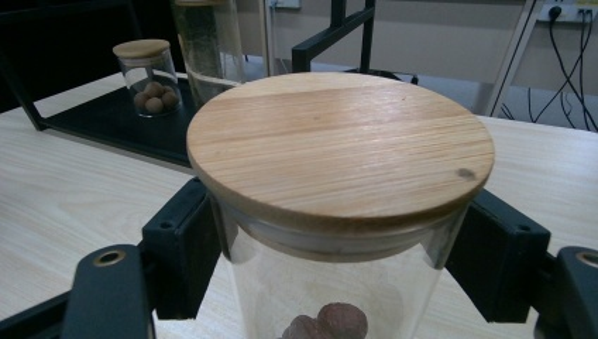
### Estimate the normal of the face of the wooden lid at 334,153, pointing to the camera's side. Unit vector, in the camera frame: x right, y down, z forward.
(0.01, -0.77, -0.63)

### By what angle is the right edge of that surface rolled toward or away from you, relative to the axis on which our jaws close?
0 degrees

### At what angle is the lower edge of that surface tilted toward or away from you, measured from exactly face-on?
toward by 54 degrees

